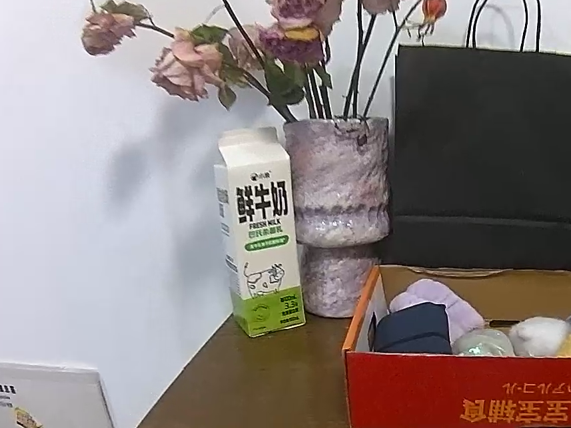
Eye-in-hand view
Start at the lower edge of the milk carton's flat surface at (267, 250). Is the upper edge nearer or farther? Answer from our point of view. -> nearer
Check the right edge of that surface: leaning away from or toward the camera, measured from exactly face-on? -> away from the camera
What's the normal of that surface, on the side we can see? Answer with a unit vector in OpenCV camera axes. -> [0.32, 0.12, -0.94]
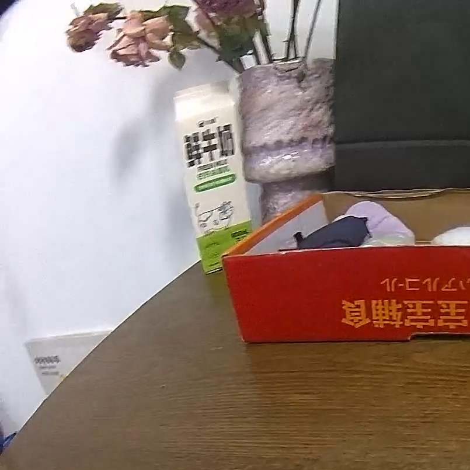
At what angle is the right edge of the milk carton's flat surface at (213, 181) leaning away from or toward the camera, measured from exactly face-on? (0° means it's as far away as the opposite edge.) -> 4 degrees away from the camera
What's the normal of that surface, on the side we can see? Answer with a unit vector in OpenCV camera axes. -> [0.12, 0.17, -0.98]
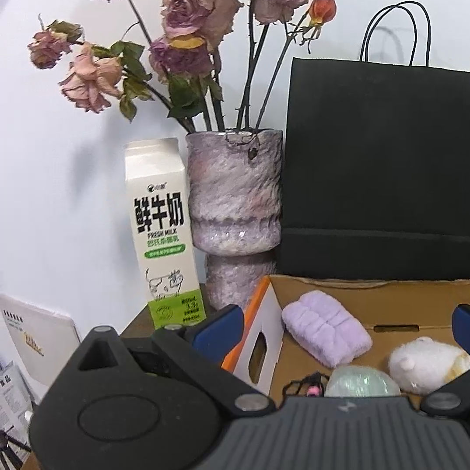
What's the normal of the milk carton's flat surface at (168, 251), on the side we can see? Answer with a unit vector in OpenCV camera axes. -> [0.31, 0.26, -0.91]
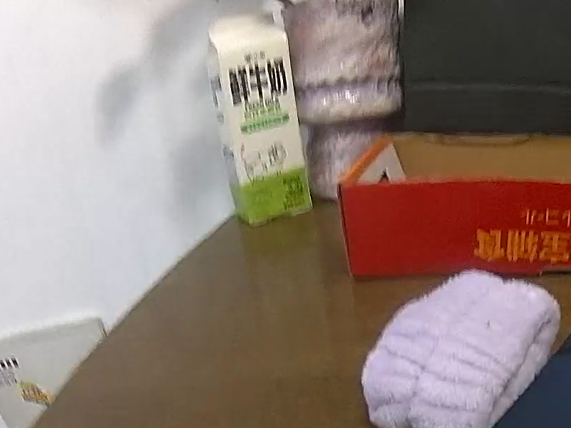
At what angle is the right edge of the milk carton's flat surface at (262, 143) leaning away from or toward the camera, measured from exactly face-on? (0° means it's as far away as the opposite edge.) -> 15 degrees away from the camera
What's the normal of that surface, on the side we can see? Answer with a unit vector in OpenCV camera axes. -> [0.30, 0.17, -0.94]
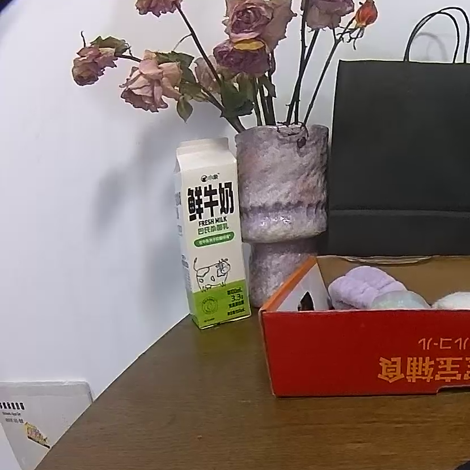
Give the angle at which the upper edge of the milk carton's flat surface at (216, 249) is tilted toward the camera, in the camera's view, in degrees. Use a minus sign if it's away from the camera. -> 5
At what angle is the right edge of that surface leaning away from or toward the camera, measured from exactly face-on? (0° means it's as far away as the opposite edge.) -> 13 degrees away from the camera
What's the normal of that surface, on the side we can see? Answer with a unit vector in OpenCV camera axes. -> [0.26, 0.06, -0.96]
